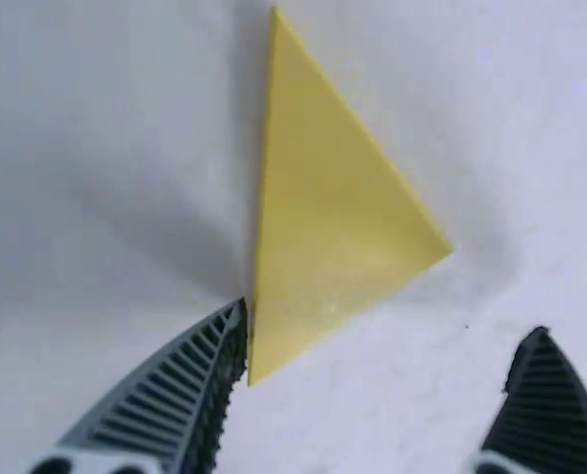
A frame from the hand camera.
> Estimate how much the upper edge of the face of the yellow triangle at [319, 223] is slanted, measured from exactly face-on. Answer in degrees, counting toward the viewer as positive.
20
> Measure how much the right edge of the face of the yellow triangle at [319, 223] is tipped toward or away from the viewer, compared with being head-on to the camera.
Away by 6 deg.
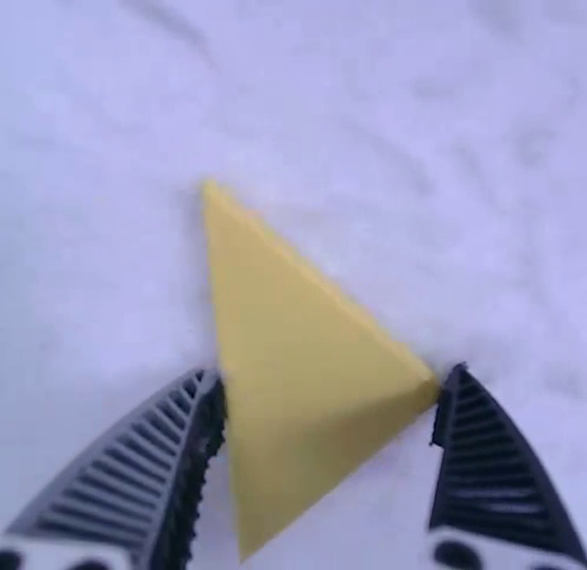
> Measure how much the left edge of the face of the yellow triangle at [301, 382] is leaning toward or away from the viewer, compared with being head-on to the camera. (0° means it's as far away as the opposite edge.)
Away by 2 deg.
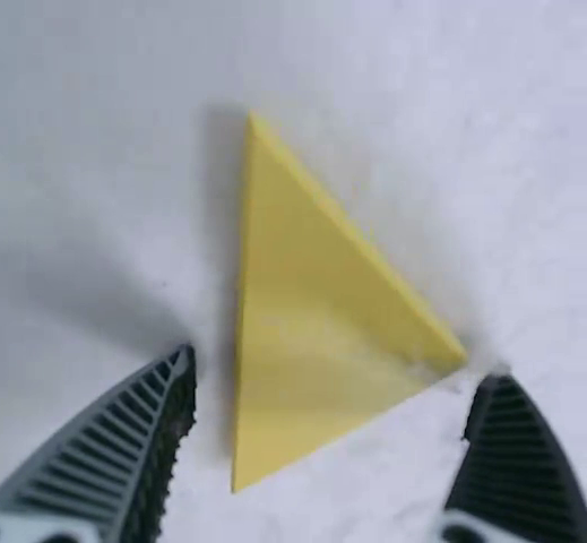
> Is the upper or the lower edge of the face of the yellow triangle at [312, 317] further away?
Lower.
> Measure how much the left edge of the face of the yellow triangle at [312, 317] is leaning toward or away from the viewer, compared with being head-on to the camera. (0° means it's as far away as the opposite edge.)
Toward by 12 deg.
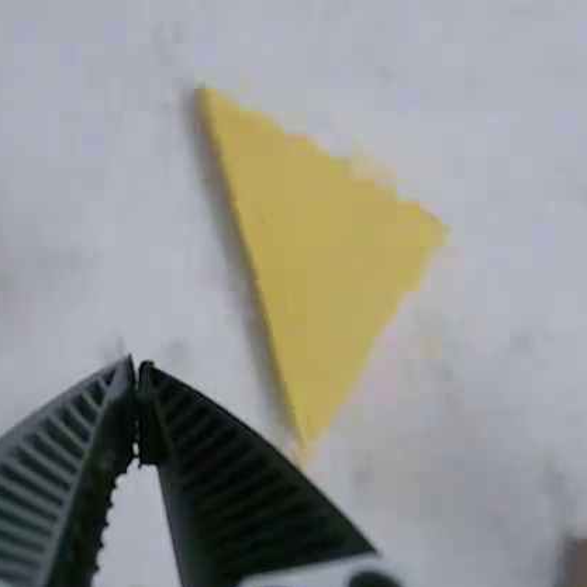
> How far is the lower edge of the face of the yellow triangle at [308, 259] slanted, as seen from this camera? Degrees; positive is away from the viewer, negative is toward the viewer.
11
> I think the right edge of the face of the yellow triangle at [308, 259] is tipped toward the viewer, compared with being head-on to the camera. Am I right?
No.
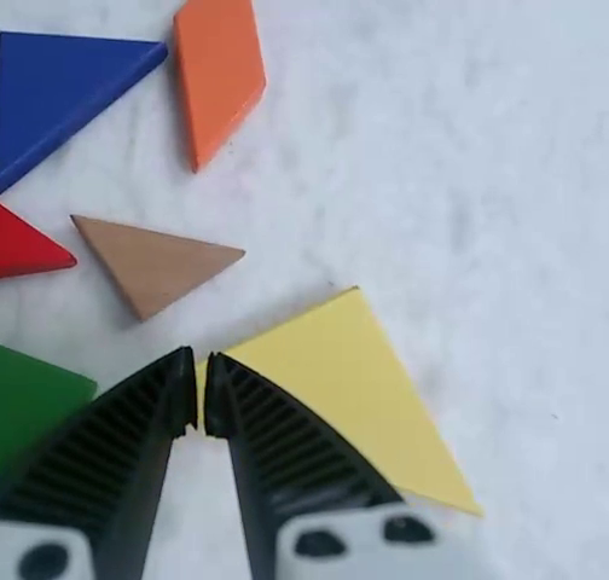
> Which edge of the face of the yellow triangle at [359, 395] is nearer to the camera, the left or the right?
Left.
